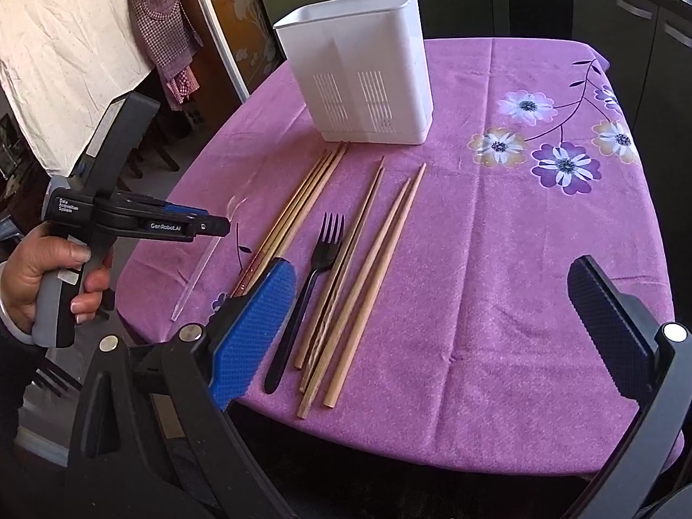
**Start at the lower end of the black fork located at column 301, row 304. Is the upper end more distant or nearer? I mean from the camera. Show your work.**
Ends: upper column 341, row 215; lower column 267, row 393
Axis, lower to upper (right, down, forward): x=0.36, y=-0.85, z=0.38
Result: more distant

